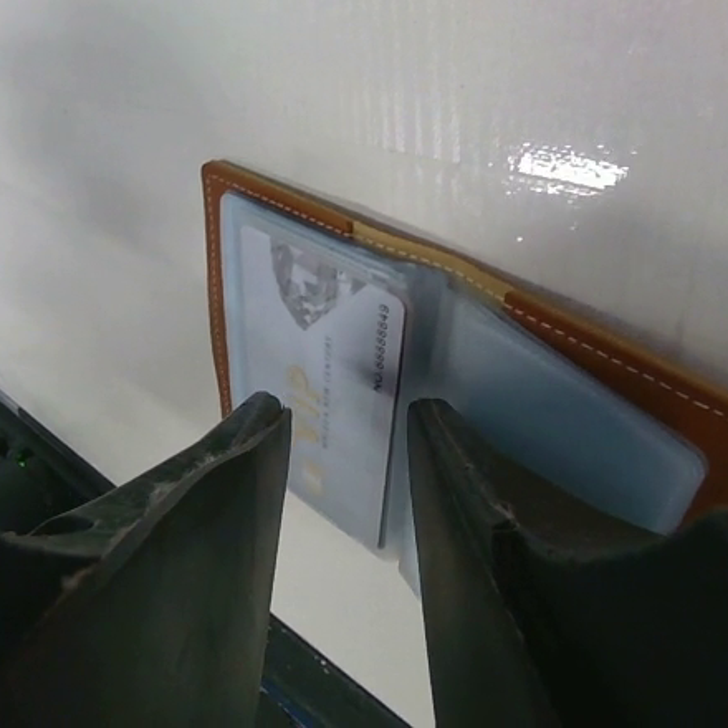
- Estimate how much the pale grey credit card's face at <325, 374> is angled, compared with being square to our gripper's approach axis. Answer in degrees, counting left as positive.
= 44
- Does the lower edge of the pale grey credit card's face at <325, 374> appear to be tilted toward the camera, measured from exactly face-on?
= nope
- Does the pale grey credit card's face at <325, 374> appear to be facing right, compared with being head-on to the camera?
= nope
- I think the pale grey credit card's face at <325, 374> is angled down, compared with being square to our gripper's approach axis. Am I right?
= nope
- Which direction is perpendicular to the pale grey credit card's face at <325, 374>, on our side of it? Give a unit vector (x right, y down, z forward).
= x=-0.67, y=0.42, z=-0.62
